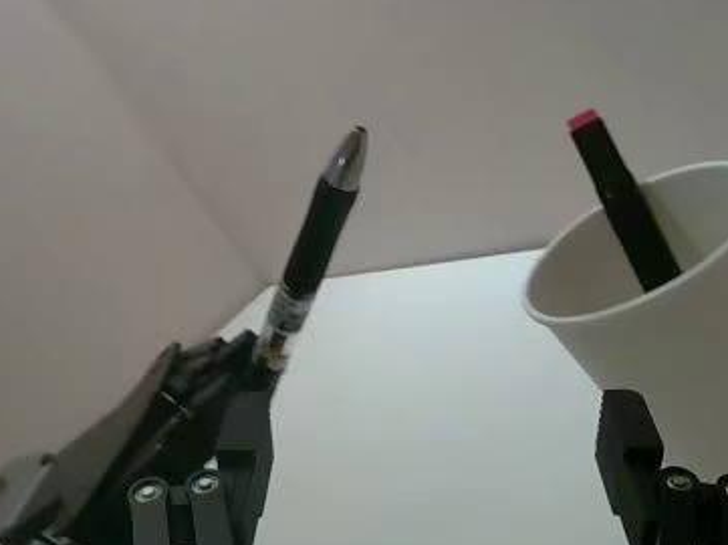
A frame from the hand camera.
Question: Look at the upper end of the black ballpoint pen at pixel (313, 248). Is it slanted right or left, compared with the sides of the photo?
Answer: right

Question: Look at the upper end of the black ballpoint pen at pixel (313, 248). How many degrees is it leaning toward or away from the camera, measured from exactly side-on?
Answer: toward by 37 degrees

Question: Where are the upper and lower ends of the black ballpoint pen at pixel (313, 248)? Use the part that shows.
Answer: (362, 128) and (264, 368)

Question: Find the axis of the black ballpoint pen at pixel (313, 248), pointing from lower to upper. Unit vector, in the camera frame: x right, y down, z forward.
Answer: x=0.34, y=-0.73, z=-0.59

